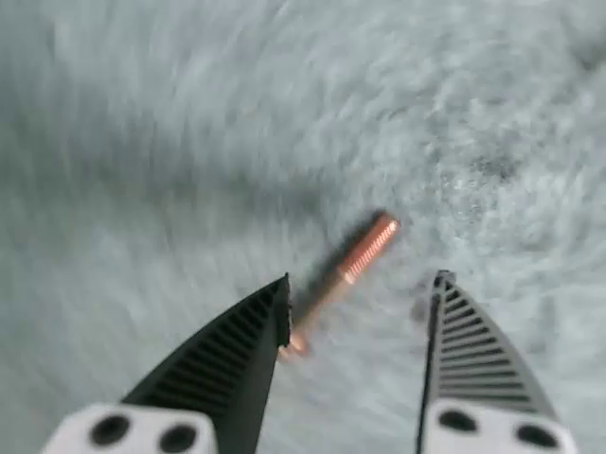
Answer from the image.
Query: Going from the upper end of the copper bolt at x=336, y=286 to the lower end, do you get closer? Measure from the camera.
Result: nope
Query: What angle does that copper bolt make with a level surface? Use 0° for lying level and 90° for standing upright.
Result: 3°
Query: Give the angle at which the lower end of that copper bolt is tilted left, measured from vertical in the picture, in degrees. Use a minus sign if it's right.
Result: 39
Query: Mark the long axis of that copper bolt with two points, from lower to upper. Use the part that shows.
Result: x=279, y=357 and x=392, y=217
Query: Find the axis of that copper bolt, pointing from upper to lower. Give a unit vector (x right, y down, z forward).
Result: (-0.55, 0.76, 0.36)
